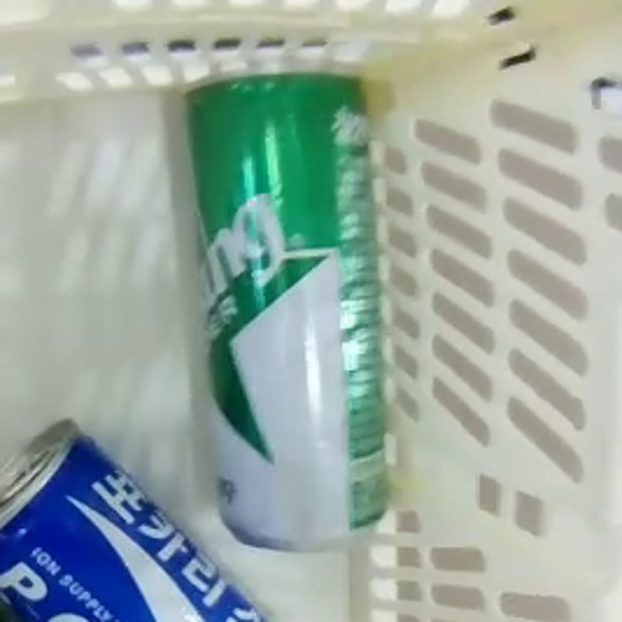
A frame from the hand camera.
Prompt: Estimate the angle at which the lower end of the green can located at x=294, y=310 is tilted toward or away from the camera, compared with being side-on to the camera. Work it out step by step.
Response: Ends: lower x=306, y=549; upper x=272, y=73
Axis, upper to lower (right, down, forward): x=0.06, y=1.00, z=0.07
Result: away by 4 deg

